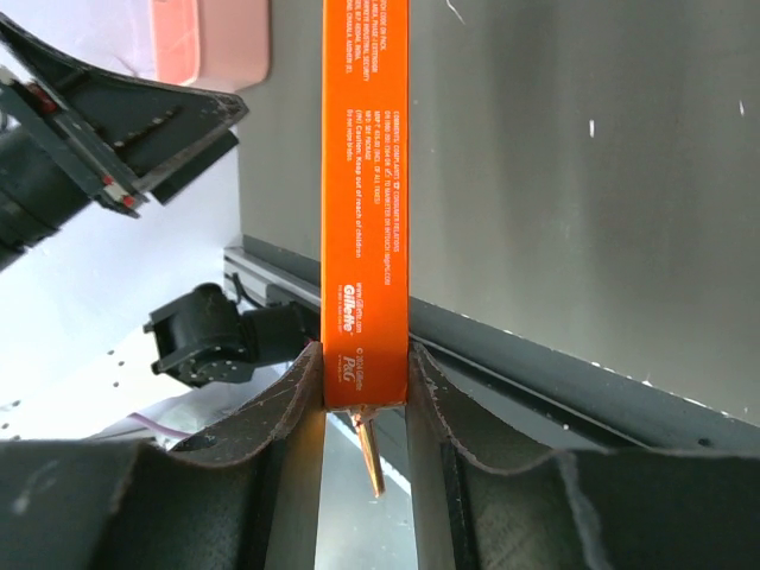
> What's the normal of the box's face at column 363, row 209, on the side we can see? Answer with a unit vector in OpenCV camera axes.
x=0.03, y=-0.01, z=-1.00
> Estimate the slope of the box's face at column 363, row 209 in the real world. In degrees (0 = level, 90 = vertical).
58 degrees
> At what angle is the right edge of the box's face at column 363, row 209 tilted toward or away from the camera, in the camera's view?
0 degrees
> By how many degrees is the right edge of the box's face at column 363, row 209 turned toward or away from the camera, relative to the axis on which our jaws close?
Away from the camera by 1 degree
